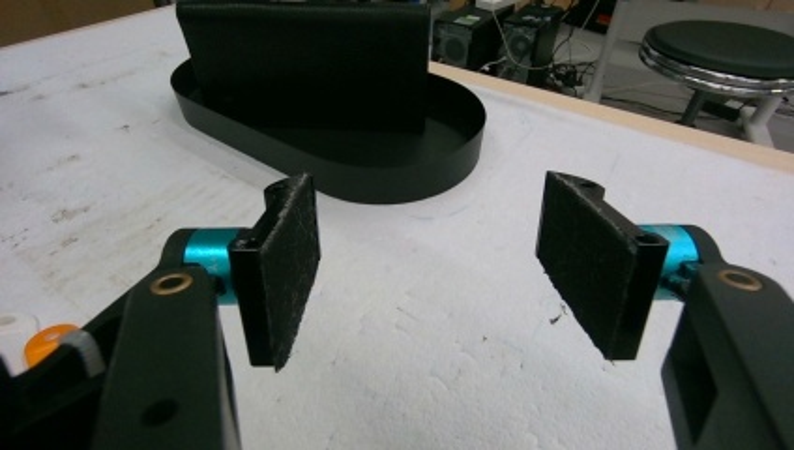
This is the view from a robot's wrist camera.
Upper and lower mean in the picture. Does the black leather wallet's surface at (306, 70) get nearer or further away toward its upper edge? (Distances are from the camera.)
Nearer
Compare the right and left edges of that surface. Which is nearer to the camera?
The right edge
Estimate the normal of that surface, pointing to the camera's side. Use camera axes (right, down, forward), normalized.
x=-0.10, y=0.64, z=-0.76
